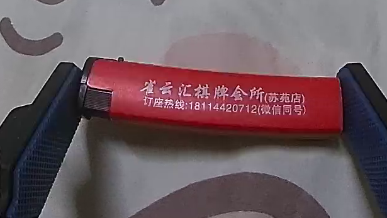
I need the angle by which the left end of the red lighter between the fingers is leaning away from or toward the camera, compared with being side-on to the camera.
away by 4°

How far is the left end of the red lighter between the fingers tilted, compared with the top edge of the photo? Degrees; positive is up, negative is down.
6

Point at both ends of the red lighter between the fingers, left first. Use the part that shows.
(81, 82) and (343, 109)

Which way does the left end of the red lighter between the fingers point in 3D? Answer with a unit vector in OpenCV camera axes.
(-0.99, -0.11, 0.10)

